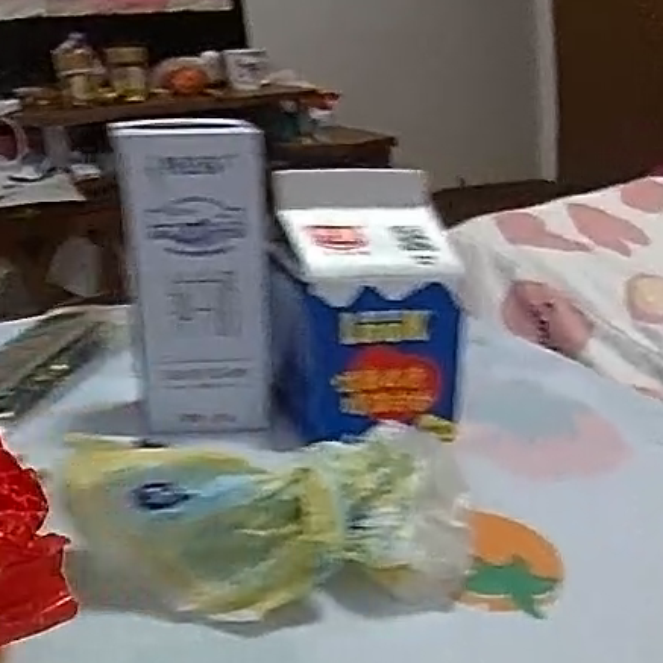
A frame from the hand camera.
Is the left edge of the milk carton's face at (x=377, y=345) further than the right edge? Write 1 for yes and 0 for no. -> 0
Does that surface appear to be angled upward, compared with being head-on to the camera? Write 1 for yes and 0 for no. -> 0
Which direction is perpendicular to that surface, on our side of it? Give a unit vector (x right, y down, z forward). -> x=0.38, y=0.31, z=-0.87
